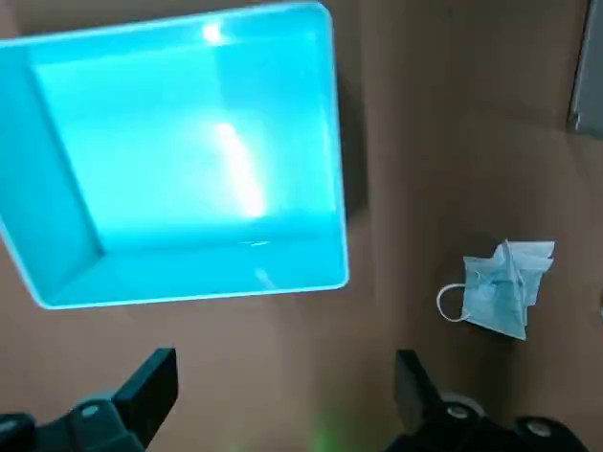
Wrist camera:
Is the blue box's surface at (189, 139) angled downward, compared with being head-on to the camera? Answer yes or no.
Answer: yes
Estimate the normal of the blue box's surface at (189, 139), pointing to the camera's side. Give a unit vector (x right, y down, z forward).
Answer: x=-0.04, y=0.40, z=-0.92
